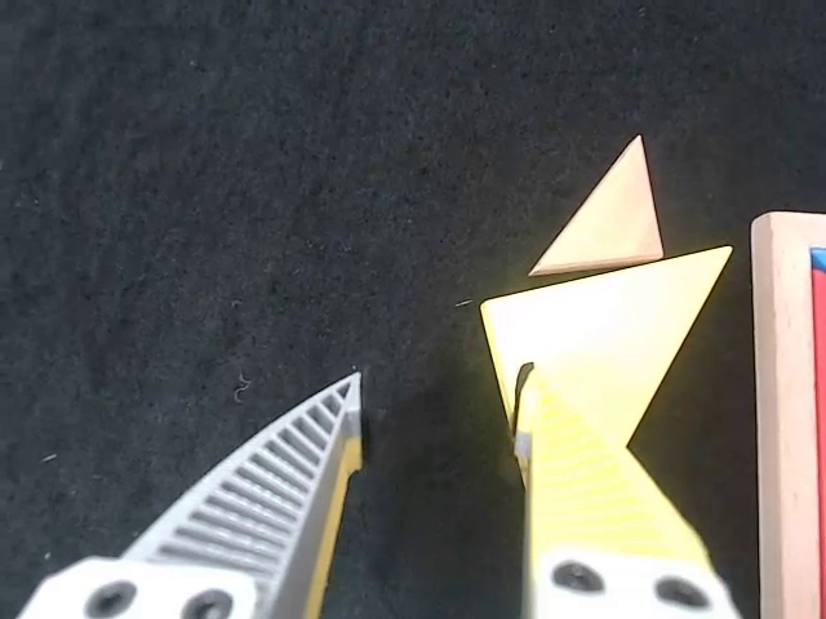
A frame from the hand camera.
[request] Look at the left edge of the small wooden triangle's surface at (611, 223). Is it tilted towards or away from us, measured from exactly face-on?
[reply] towards
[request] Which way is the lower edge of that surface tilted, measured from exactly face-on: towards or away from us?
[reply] towards
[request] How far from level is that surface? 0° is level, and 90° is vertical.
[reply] 1 degree
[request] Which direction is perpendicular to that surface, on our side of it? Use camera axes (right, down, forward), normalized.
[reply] x=0.08, y=-0.14, z=-0.99
